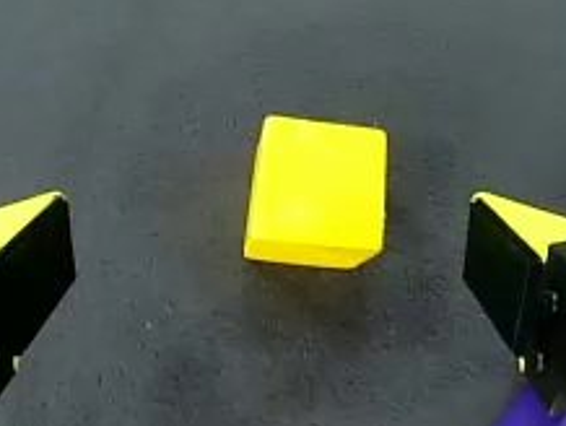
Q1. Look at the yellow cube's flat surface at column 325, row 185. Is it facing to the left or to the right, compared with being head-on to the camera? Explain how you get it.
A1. Normal (right, down, forward): [0.10, -0.22, -0.97]
Result: right

